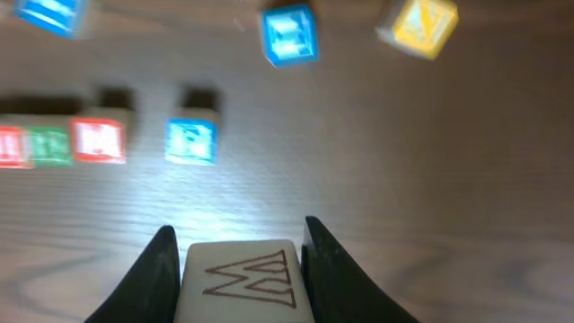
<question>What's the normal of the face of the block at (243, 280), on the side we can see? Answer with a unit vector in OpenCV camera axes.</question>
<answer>x=-0.01, y=-0.92, z=-0.40</answer>
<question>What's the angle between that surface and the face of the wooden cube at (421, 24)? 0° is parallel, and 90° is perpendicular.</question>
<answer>88°</answer>
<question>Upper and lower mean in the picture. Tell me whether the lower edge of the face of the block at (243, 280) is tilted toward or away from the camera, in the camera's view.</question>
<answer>toward</answer>
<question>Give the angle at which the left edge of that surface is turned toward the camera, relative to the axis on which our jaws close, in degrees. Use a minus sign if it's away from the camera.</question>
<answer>-4</answer>
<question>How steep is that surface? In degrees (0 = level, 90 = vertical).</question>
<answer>88°</answer>
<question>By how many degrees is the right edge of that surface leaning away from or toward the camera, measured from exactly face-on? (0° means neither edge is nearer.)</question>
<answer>toward by 4°</answer>
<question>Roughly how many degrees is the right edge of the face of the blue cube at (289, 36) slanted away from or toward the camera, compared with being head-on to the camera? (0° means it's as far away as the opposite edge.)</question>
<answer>away by 8°</answer>
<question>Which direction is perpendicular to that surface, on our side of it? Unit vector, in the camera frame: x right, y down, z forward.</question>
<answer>x=0.13, y=0.37, z=-0.92</answer>
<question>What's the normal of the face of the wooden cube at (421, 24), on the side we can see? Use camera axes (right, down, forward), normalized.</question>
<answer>x=0.10, y=0.36, z=-0.93</answer>
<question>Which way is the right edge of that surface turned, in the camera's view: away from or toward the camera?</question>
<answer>away</answer>
